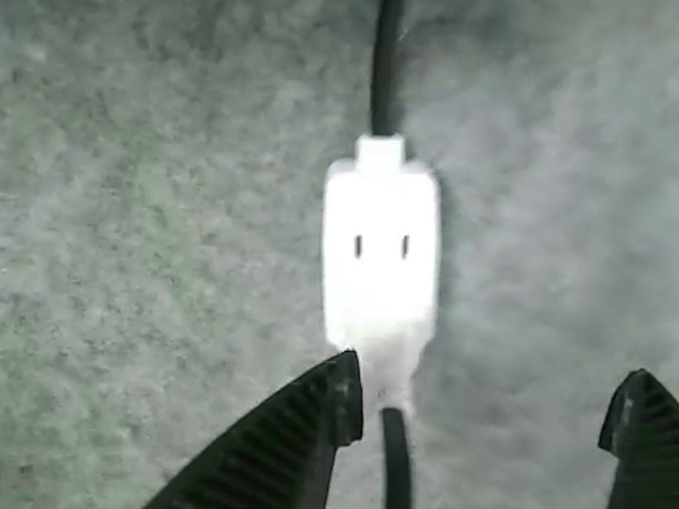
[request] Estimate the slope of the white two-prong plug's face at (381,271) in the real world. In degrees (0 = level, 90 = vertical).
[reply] 7°
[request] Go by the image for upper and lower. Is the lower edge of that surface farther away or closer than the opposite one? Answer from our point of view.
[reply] farther away
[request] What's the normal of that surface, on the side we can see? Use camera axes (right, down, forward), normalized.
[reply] x=-0.02, y=0.26, z=-0.97
